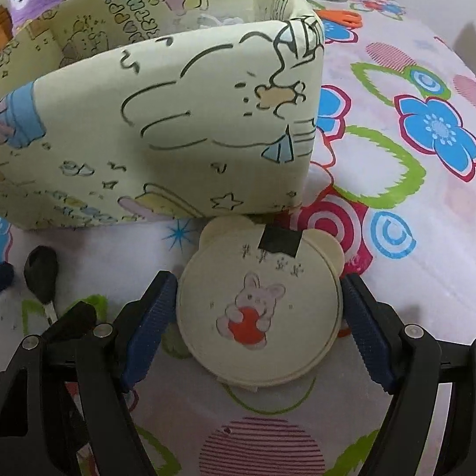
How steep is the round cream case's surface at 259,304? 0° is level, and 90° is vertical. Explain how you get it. Normal (right, down, forward): (-0.11, -0.37, -0.92)
Up: (-0.12, -0.36, -0.93)
Result: 1°
